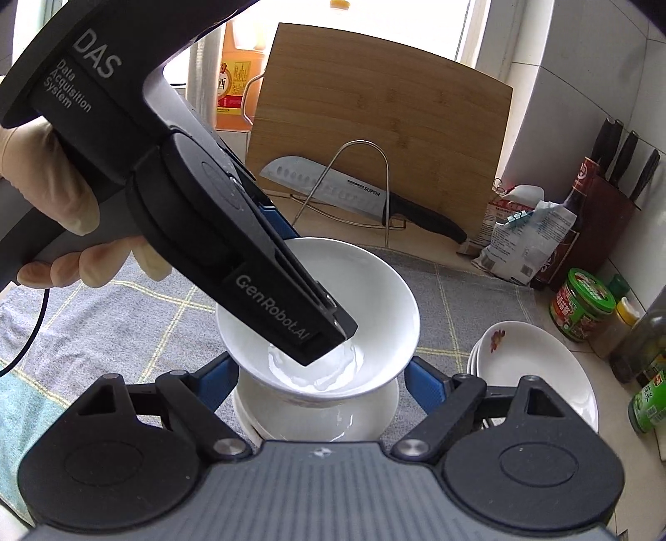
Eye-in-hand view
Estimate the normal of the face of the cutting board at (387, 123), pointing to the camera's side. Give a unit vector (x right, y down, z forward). [-0.01, 0.33, -0.94]
